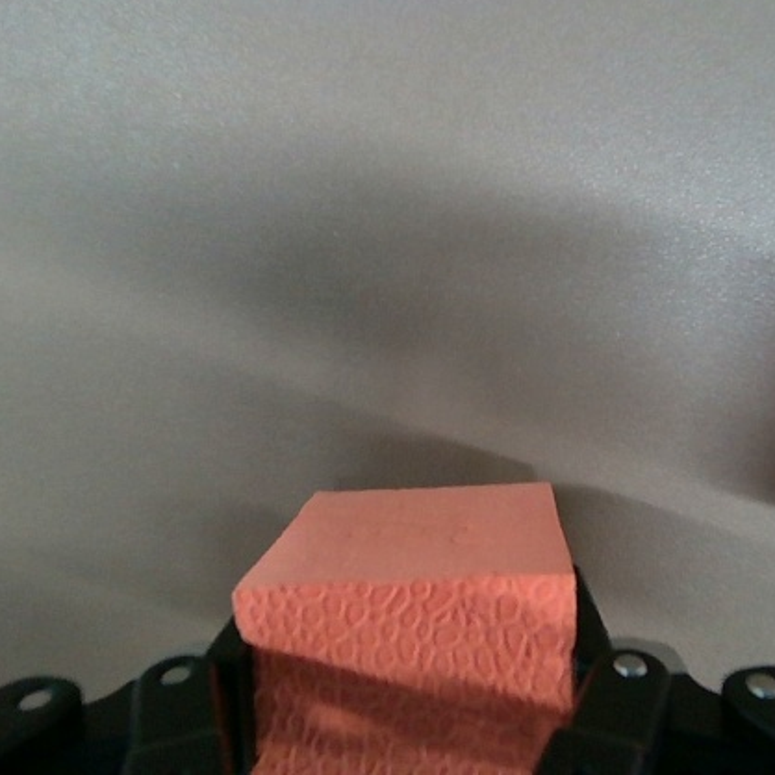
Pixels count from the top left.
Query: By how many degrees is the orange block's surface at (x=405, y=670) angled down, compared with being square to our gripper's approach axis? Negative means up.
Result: -1
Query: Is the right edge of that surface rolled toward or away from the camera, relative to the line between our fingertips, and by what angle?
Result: Toward by 3°.
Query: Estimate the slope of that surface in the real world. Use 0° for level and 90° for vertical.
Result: 5°.
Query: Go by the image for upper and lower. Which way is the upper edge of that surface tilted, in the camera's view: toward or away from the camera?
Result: Toward.
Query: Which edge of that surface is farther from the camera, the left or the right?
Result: Left.
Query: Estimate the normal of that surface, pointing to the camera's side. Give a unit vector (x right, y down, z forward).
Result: x=-0.16, y=0.18, z=-0.97
